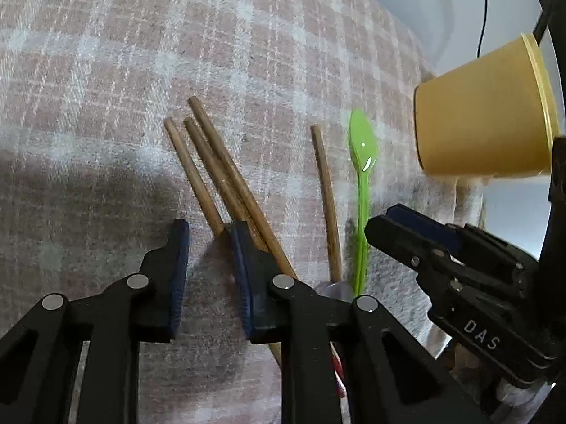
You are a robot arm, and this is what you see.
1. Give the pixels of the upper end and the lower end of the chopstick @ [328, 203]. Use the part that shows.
[314, 124] and [336, 282]
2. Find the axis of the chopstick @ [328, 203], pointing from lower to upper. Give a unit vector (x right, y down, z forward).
x=-0.17, y=-0.97, z=-0.15
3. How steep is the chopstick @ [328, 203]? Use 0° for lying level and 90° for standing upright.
2°.
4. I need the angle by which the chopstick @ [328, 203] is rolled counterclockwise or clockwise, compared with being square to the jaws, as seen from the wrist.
Counterclockwise by 11°.
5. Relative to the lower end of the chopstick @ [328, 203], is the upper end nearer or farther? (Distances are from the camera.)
Nearer.
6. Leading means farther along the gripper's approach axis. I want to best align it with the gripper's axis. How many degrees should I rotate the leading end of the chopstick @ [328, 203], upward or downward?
Turn it downward by 69°.
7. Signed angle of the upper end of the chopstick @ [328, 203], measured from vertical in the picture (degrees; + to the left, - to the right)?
8
